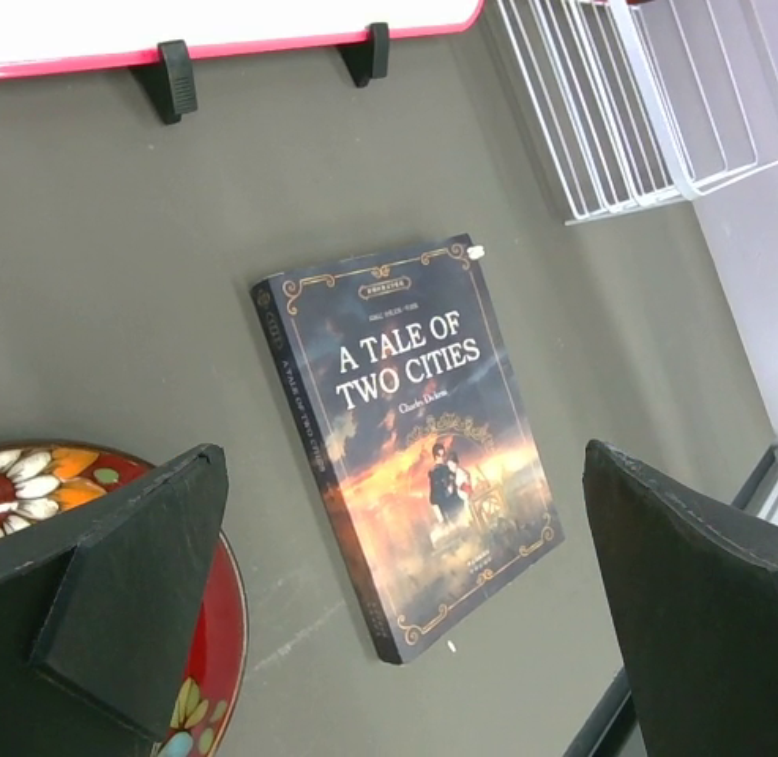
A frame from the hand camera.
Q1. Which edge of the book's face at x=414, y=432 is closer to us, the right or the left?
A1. The left edge.

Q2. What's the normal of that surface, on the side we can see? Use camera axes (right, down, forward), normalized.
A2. [0.59, -0.16, -0.79]

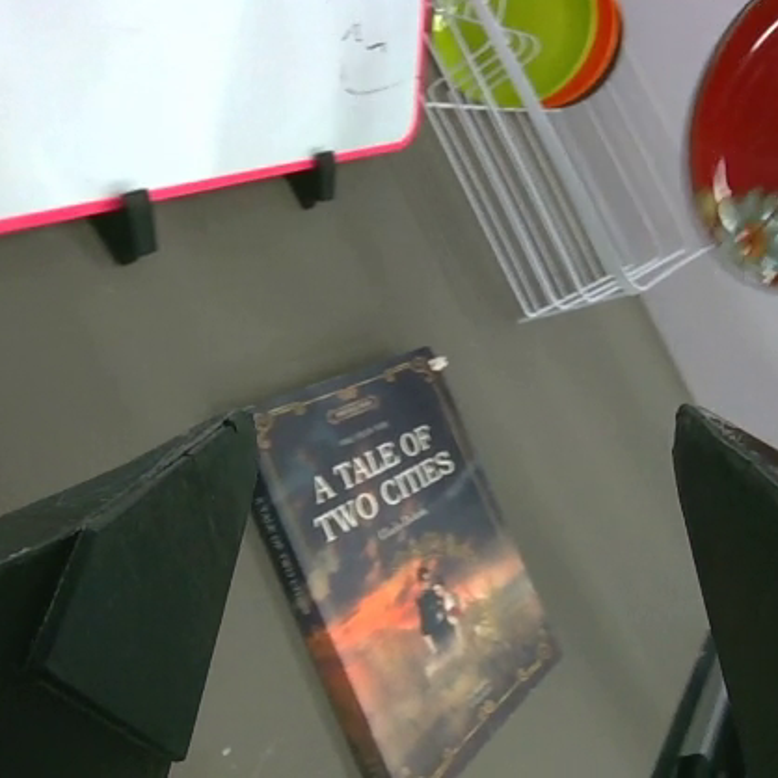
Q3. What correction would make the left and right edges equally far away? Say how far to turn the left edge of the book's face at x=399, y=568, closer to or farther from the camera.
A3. Turn it farther from the camera by 41 degrees.

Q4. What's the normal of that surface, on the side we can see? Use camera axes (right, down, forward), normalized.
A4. [0.64, -0.32, -0.70]

